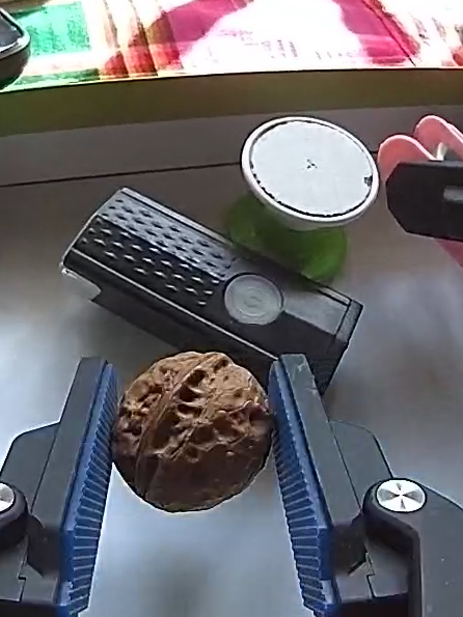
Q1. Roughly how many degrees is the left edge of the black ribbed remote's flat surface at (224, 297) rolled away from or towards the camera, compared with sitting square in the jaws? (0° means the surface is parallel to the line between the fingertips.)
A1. Towards by 3 degrees.

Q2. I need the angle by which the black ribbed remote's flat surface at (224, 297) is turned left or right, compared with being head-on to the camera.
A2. Right by 7 degrees.

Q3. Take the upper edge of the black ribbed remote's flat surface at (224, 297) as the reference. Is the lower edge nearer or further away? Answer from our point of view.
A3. Nearer.

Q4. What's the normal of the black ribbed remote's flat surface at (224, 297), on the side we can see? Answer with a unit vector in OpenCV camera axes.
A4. [0.12, -0.43, -0.89]

